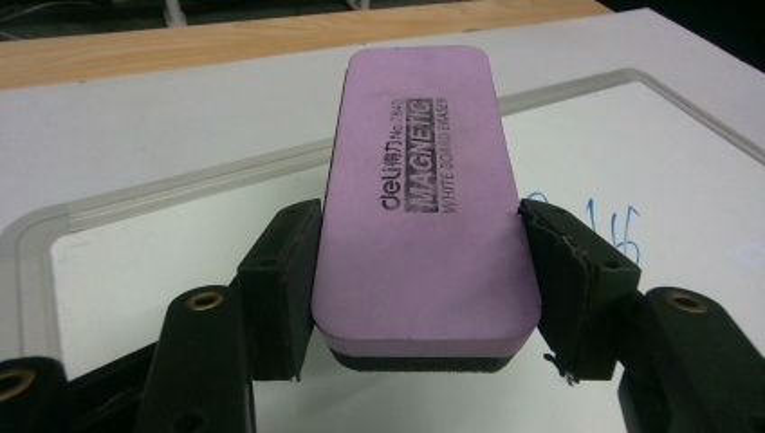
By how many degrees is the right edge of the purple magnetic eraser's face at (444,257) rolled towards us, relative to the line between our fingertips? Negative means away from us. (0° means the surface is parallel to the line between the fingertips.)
-1
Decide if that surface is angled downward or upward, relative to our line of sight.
Up
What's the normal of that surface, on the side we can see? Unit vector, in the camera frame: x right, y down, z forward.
(0.02, -0.51, -0.86)
